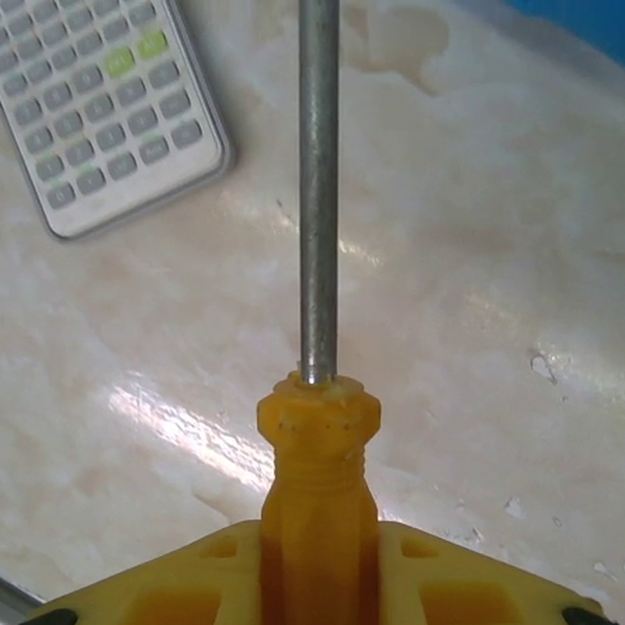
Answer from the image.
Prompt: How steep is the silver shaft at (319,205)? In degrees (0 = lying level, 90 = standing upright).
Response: 3°

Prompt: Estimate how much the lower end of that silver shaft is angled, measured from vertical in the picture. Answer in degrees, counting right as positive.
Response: 0

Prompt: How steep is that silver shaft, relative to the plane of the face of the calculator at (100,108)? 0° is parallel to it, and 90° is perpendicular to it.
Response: 3°

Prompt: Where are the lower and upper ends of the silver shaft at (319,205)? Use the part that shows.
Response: (318,382) and (320,0)

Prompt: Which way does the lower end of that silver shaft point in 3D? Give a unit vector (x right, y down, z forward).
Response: (0.00, 0.99, 0.12)

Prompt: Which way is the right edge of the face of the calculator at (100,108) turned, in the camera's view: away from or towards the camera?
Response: Towards the camera

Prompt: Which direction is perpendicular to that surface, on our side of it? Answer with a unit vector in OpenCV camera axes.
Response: (-0.18, 0.07, -0.98)

